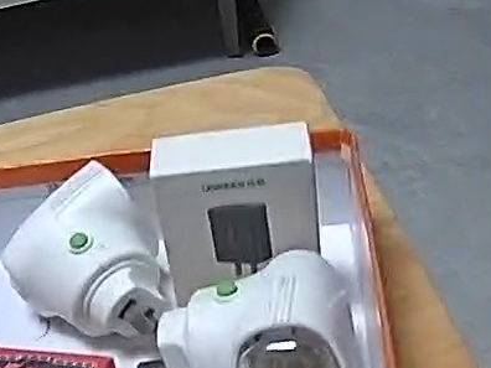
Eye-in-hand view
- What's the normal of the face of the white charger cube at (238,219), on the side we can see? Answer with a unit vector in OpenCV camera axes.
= (0.01, 0.53, -0.85)
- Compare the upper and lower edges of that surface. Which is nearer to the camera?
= Upper.
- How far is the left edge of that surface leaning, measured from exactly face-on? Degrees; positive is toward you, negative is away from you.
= 0
